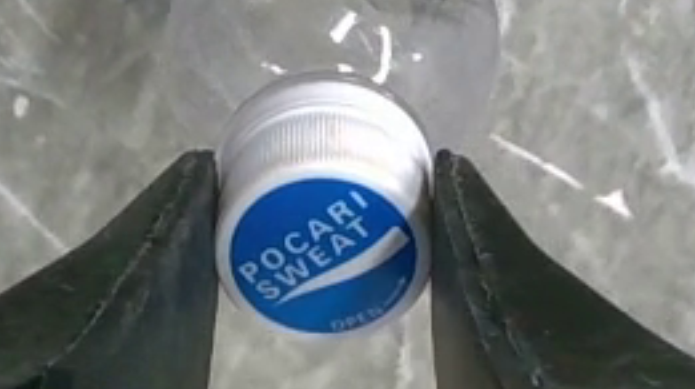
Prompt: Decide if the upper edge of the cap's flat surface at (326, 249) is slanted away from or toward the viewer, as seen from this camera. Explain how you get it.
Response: Normal (right, down, forward): (0.04, 0.46, -0.89)
Result: toward

